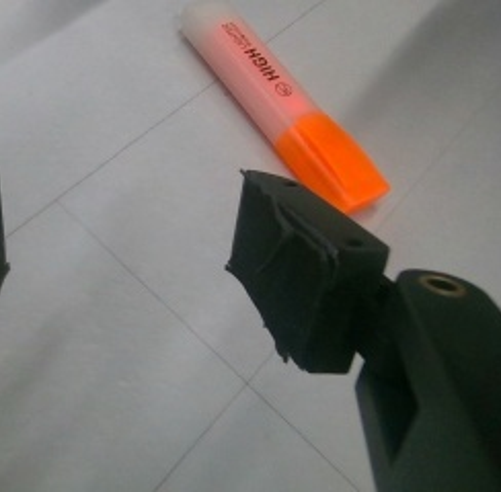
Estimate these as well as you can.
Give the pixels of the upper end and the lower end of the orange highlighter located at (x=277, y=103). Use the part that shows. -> (x=189, y=4) and (x=366, y=205)
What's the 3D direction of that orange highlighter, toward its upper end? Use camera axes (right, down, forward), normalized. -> x=-0.55, y=-0.81, z=0.21
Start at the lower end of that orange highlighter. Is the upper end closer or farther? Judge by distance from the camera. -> farther
